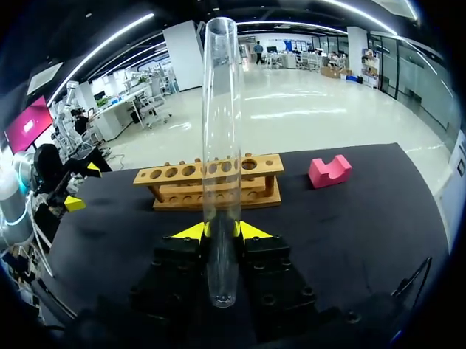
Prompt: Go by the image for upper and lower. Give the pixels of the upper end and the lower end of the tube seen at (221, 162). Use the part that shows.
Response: (222, 18) and (223, 307)

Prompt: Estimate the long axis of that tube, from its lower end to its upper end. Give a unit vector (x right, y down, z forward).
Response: (0.00, -1.00, -0.10)

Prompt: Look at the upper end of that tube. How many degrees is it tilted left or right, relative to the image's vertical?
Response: 0 degrees

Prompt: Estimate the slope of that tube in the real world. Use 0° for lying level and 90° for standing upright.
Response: 50 degrees

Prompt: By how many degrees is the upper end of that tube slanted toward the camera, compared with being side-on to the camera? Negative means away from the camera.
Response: 4

